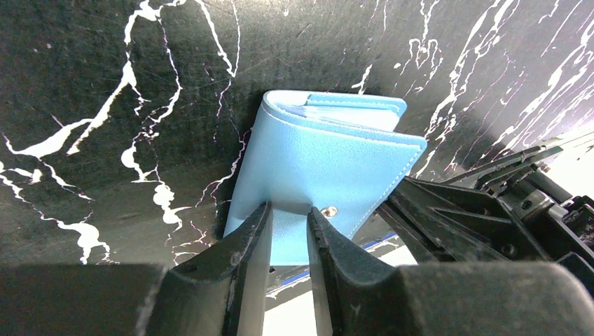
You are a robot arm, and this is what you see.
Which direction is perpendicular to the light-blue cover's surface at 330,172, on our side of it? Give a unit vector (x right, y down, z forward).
(0.14, 0.72, -0.68)

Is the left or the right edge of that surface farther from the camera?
The right edge

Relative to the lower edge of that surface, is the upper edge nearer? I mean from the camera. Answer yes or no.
Yes

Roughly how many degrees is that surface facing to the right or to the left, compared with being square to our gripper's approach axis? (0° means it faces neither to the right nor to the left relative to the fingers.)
8 degrees to the right

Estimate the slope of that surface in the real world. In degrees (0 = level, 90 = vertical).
20 degrees

